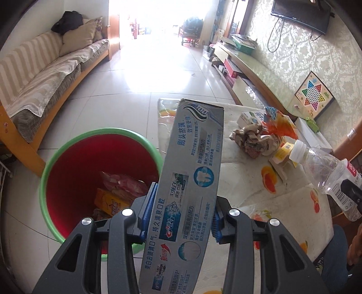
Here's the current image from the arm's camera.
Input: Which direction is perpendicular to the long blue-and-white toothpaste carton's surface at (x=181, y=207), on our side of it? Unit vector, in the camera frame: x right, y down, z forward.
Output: [0.05, -0.39, -0.92]
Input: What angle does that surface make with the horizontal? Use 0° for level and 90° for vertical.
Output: 14 degrees.
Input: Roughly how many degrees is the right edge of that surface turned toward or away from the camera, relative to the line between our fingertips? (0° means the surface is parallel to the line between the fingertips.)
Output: Away by 2 degrees.
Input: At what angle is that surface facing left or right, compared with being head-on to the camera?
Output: Right by 3 degrees.
